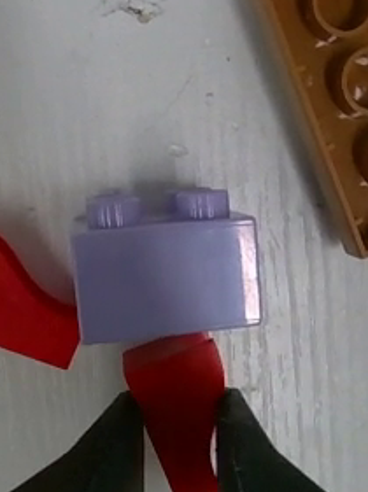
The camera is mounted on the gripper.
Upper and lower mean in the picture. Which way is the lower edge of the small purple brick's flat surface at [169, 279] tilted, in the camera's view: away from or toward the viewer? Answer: Away from the viewer.
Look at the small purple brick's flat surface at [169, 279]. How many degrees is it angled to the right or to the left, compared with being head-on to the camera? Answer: 6 degrees to the right.
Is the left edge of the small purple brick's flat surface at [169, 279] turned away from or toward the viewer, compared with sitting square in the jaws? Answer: Toward the viewer.
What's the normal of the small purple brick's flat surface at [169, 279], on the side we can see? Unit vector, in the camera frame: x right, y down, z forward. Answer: (0.13, 0.12, -0.98)
